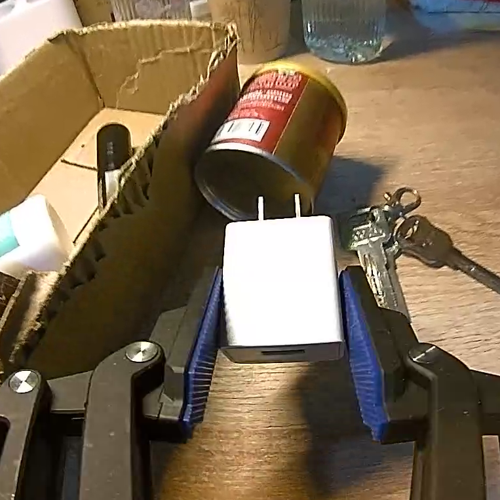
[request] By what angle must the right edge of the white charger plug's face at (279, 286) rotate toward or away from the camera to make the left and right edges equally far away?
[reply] turn it away from the camera by 7 degrees
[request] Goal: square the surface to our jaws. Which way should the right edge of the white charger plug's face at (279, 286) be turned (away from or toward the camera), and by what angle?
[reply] turn it away from the camera by 6 degrees
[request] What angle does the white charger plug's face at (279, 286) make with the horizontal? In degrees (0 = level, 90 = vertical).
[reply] 4 degrees
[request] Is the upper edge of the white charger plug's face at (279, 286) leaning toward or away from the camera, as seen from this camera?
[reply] away from the camera
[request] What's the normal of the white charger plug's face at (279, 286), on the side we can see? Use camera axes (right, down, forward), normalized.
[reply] [-0.17, -0.49, -0.86]
